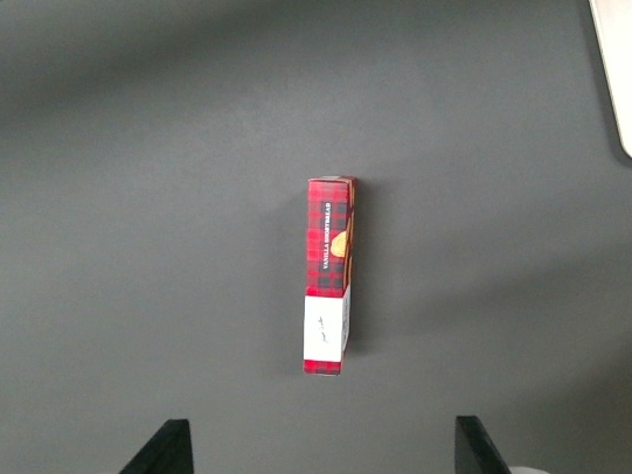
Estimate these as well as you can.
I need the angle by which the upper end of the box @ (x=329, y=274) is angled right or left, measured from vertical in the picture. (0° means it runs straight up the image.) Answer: 3 degrees right
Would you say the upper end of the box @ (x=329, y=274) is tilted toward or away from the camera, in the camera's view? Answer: toward
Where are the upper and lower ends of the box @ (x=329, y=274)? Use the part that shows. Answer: (x=334, y=175) and (x=324, y=373)
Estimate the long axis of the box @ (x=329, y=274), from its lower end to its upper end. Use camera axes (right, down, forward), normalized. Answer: (0.04, -0.98, -0.19)
